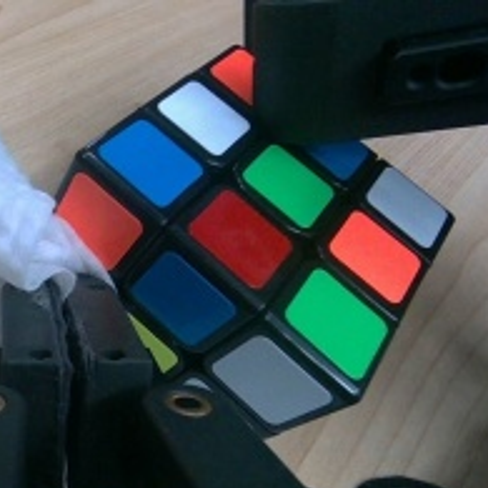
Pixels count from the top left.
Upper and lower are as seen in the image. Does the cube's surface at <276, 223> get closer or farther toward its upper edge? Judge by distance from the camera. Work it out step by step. Normal (right, down, forward): (0.53, -0.50, -0.68)
Result: farther
